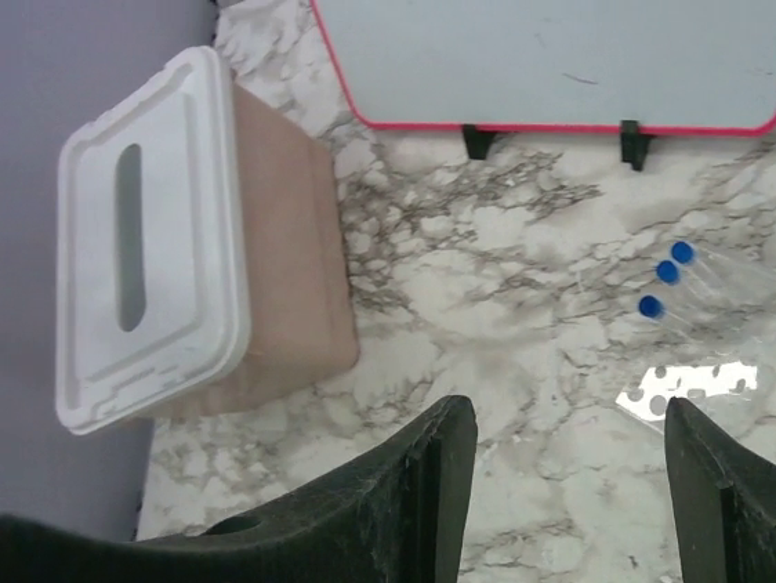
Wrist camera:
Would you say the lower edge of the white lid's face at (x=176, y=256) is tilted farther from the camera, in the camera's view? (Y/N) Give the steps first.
Normal (right, down, forward): (-0.68, -0.22, -0.70)
Result: N
